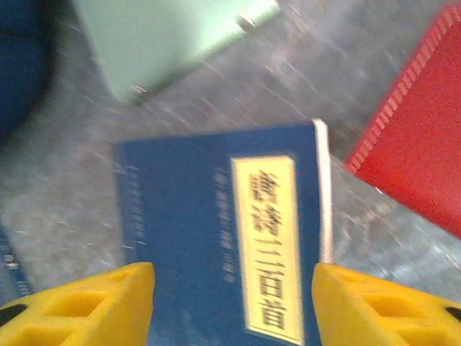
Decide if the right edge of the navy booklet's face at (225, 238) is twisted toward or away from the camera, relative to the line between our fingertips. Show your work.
Normal (right, down, forward): x=-0.47, y=0.15, z=-0.87
Line between the fingertips: x=1.00, y=0.00, z=-0.01
Result: Toward.
